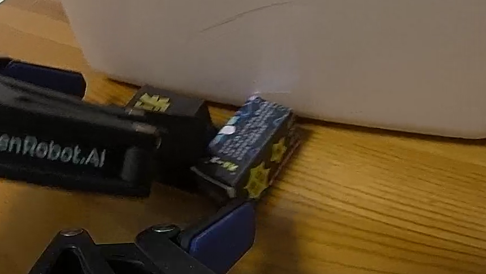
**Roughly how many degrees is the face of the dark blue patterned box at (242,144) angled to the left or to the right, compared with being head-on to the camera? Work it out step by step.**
Normal (right, down, forward): x=-0.17, y=-0.69, z=-0.70
Result: Left by 14°.

